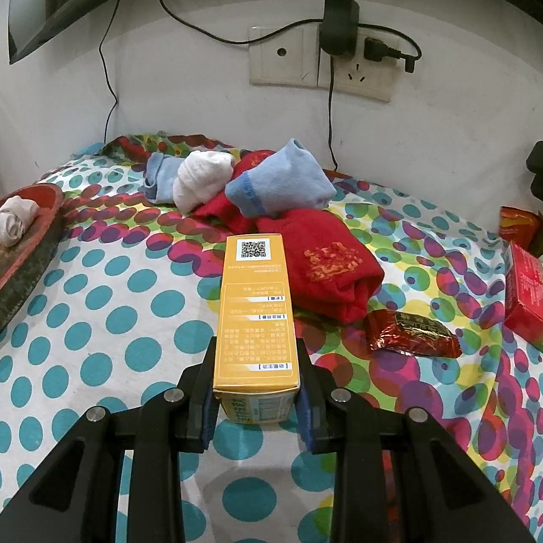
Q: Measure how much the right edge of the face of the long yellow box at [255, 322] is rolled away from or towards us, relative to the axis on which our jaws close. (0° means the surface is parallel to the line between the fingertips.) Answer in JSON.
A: {"direction": "towards", "degrees": 2}
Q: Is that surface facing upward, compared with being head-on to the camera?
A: yes
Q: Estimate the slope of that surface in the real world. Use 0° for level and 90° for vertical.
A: 1 degree
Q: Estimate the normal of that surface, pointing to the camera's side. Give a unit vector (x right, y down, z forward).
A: x=0.01, y=-0.71, z=-0.70
